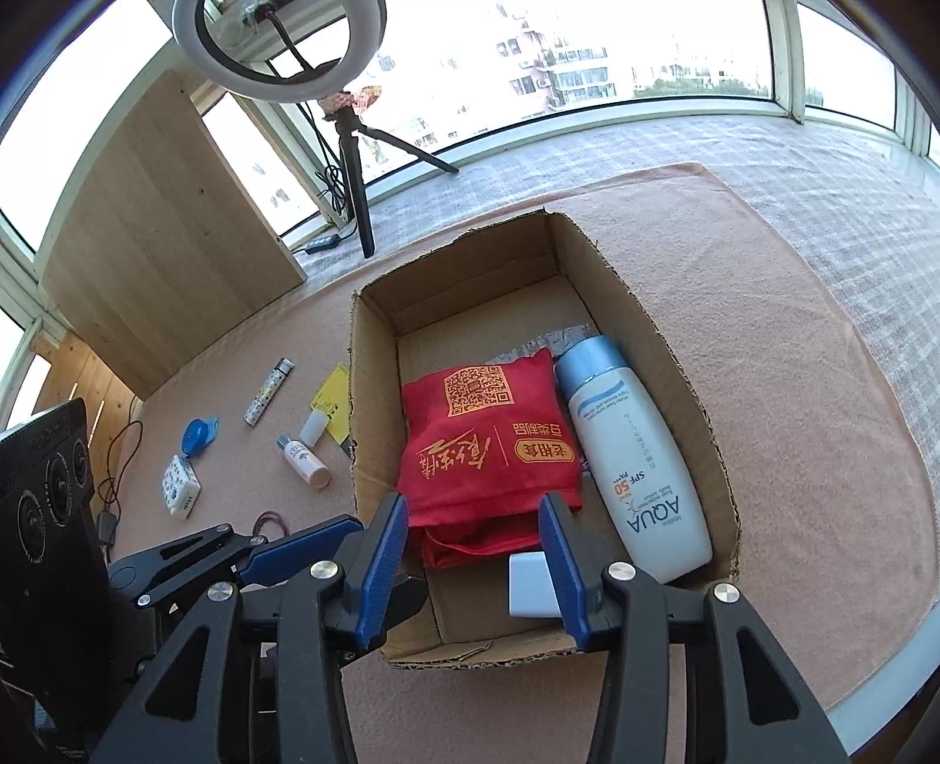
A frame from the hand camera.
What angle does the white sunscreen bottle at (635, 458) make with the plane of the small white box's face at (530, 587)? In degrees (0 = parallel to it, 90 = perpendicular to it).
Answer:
3 deg
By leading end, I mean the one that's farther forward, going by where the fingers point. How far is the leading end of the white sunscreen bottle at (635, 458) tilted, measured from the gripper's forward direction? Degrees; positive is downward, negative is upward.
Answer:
-41
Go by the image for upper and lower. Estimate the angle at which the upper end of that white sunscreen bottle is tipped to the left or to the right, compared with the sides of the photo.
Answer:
24 deg left
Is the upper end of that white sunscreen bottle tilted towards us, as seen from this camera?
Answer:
no
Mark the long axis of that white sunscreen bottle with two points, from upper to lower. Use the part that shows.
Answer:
(578, 343) and (681, 576)
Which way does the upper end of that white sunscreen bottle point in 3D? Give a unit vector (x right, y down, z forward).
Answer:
[-0.21, -0.77, 0.61]
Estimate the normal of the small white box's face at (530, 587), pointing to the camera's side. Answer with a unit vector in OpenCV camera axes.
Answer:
[-0.40, -0.45, -0.80]
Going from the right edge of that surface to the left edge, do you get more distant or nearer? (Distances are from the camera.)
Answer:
more distant
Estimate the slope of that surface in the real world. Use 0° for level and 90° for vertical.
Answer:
4 deg
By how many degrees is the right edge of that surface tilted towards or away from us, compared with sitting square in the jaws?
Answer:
23 deg towards
